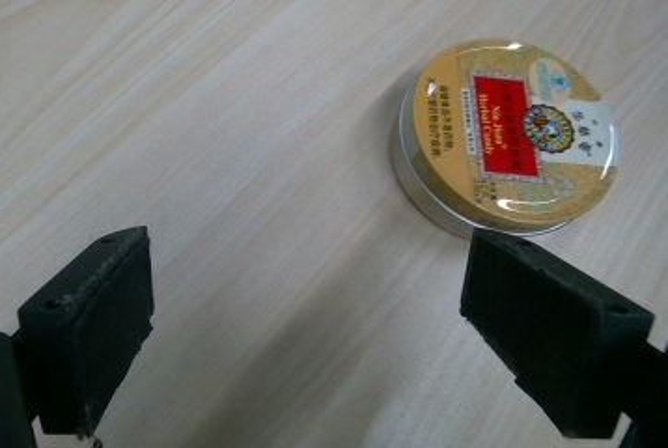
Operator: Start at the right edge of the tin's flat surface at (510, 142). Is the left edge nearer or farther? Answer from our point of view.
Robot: Nearer
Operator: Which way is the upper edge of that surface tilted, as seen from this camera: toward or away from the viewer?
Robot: Away
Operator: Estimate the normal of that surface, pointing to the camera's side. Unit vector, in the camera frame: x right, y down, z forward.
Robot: [0.21, -0.31, -0.93]
